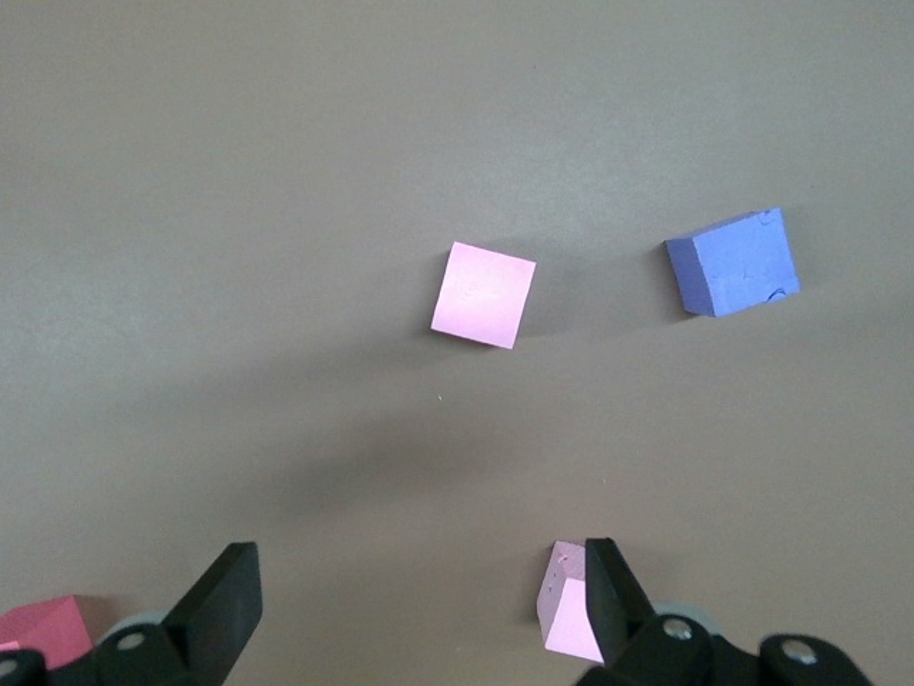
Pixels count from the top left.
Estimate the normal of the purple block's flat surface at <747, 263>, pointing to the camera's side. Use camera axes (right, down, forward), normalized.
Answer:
[-0.03, 0.13, -0.99]
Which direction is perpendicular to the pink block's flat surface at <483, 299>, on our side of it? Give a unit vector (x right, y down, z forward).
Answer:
[-0.04, 0.12, -0.99]
